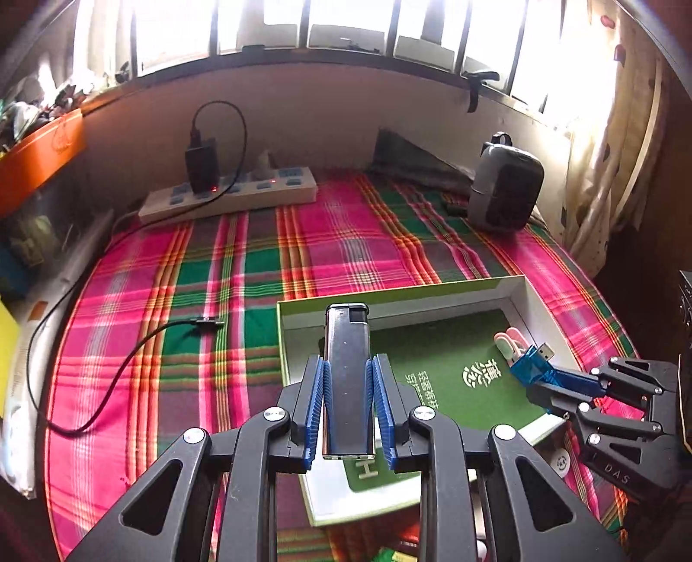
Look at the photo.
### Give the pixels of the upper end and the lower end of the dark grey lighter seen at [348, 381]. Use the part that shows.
[346, 303] and [350, 459]

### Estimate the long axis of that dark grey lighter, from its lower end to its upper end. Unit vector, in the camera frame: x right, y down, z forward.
[-0.02, -0.80, 0.60]

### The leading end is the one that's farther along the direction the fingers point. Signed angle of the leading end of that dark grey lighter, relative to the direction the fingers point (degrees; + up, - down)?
40

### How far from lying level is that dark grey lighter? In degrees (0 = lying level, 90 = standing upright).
7 deg

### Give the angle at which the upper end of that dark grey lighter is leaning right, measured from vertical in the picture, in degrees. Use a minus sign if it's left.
-1

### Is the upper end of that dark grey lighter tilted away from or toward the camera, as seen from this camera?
away from the camera

